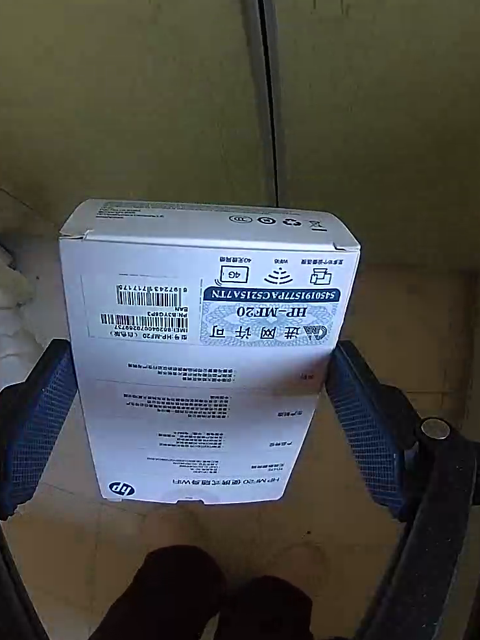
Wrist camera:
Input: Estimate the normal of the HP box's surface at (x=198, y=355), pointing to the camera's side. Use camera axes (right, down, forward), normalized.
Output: [0.10, 0.46, -0.88]
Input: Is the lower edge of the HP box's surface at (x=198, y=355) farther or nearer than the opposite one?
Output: Farther
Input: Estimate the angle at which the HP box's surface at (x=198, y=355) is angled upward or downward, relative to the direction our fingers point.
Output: 2 deg downward
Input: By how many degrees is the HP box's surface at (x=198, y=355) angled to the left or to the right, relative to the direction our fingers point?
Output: 0 deg
